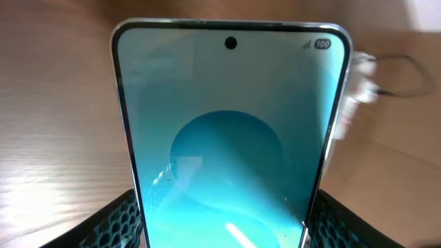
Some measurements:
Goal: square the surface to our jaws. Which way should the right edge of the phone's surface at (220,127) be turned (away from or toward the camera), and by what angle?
Turn it away from the camera by 2°.
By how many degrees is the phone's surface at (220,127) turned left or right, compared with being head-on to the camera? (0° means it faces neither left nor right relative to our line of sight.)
Left by 2°.
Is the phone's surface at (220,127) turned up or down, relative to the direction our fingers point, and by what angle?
Up by 3°.
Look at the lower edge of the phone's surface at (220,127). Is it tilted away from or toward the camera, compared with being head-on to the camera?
Away from the camera.
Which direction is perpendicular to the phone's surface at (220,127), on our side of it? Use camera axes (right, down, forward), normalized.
(-0.04, 0.40, -0.92)
